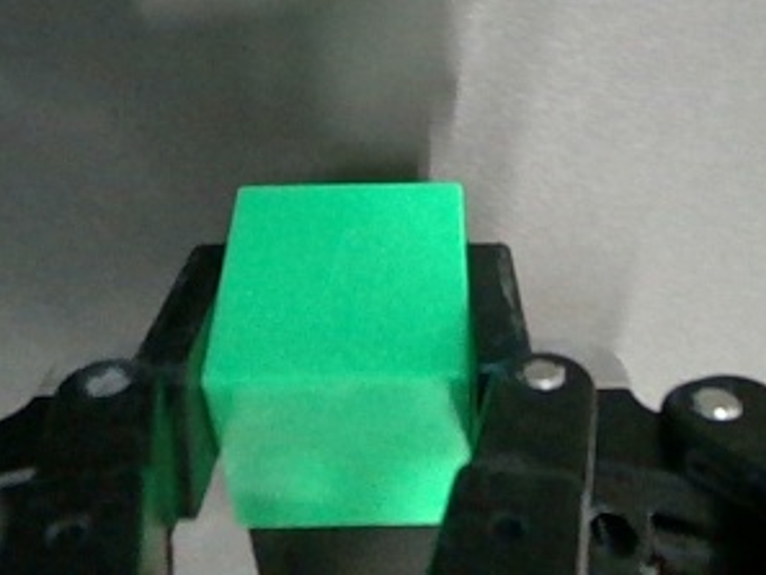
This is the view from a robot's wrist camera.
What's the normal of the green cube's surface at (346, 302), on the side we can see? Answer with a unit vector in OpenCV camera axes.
x=0.00, y=-0.67, z=-0.74

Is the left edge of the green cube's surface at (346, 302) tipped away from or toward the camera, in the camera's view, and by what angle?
away by 2 degrees

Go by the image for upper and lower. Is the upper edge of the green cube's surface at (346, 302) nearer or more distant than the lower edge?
more distant

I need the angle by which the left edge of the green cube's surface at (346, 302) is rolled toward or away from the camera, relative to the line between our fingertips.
toward by 2 degrees

